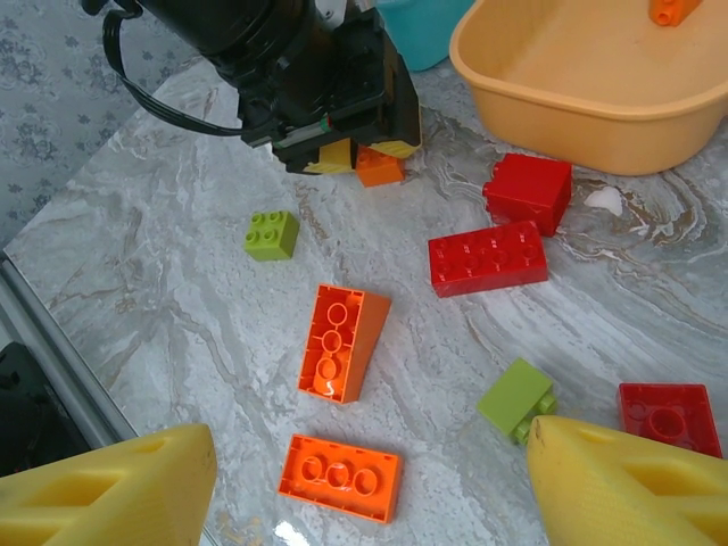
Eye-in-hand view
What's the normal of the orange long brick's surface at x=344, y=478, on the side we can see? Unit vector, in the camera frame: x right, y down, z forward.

(-0.37, -0.43, -0.83)

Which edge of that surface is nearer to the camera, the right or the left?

right

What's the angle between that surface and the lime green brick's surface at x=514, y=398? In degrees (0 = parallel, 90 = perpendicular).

3°

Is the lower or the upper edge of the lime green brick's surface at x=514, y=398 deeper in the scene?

upper

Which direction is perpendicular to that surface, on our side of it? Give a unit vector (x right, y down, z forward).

(-0.37, -0.47, -0.80)

